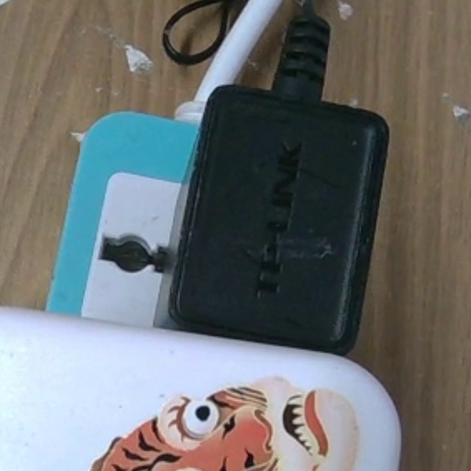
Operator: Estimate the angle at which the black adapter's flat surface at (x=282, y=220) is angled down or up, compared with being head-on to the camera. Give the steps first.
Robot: Normal (right, down, forward): [0.13, -0.22, -0.97]
Result: 14 degrees up
